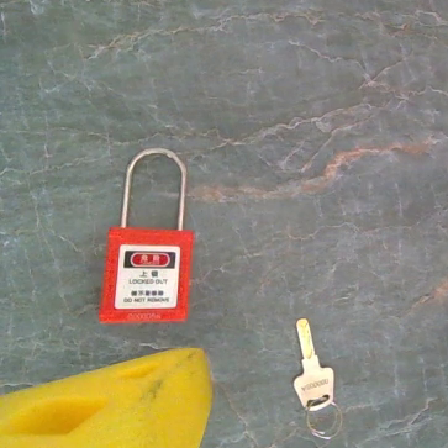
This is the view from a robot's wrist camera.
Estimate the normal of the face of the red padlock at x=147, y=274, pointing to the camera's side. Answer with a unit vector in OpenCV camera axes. [0.15, -0.06, -0.99]
